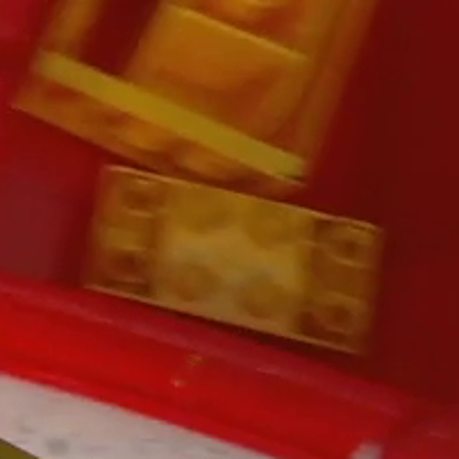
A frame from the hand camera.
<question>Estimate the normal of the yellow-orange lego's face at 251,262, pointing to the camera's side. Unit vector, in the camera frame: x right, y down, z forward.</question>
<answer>(0.32, -0.12, -0.94)</answer>
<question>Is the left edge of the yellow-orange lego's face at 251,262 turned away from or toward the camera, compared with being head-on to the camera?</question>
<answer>toward</answer>
